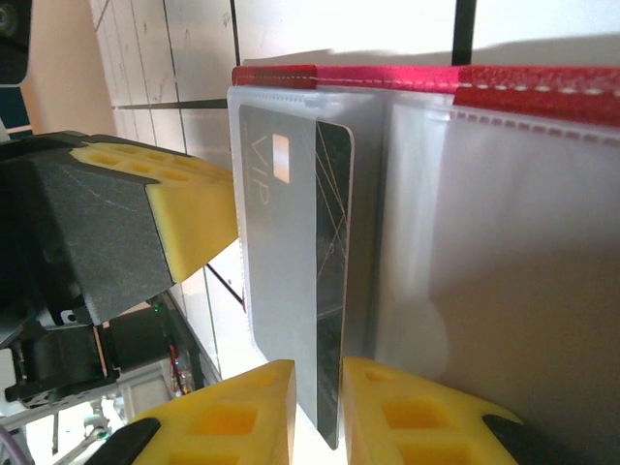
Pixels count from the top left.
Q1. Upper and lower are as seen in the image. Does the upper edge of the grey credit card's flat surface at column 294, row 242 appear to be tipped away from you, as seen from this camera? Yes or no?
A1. no

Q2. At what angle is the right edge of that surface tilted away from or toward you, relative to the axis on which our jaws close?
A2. toward by 57 degrees

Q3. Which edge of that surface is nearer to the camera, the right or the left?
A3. right

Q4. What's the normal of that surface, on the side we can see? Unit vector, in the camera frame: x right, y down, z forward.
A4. [-0.84, 0.20, -0.50]

